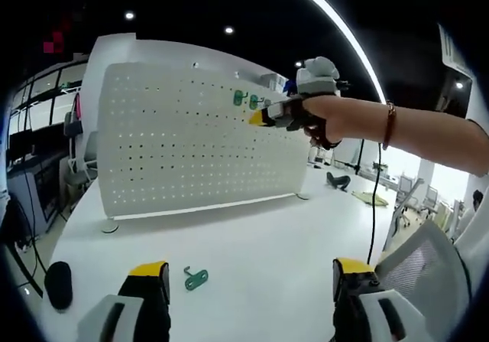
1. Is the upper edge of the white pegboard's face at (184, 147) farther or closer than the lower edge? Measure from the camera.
Closer
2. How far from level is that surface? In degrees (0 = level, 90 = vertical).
90°
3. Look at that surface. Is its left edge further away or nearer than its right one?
Nearer
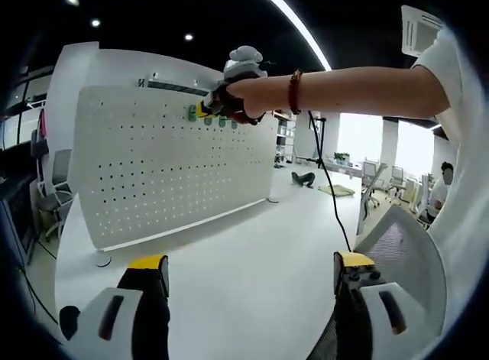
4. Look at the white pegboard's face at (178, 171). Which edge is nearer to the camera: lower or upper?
Upper
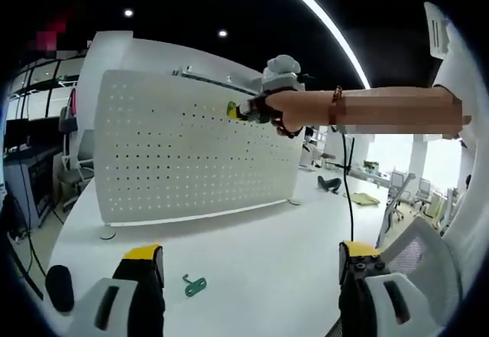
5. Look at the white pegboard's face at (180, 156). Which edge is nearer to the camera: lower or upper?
Upper
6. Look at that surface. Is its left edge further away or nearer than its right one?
Nearer
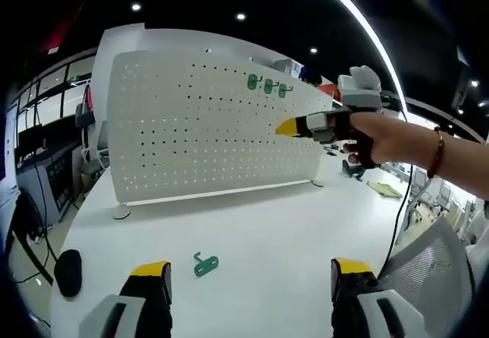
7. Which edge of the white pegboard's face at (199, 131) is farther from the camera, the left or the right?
Right
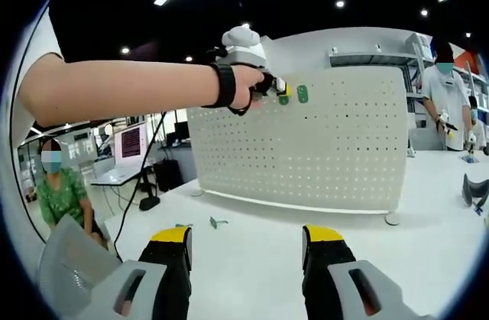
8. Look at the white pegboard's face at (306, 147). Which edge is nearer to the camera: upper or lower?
Upper
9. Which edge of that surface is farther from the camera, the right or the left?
Left
